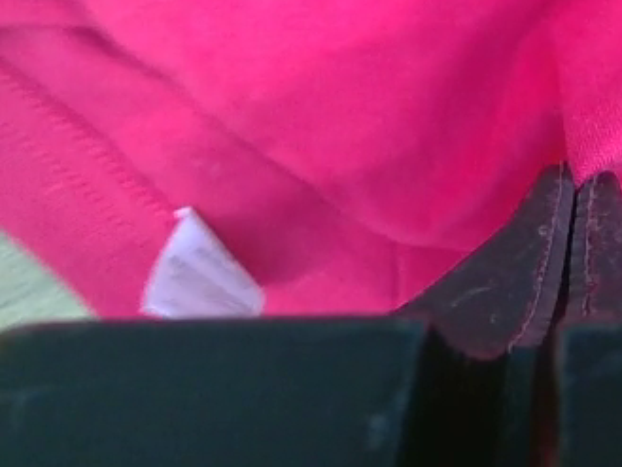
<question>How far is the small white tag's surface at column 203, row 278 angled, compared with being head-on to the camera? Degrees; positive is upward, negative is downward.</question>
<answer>12</answer>
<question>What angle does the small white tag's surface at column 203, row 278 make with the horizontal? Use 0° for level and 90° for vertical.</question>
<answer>56 degrees</answer>
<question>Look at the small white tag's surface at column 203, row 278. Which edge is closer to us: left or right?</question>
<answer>left</answer>
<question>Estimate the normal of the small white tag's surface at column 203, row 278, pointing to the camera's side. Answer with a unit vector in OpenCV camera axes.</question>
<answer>(0.75, -0.19, -0.64)</answer>
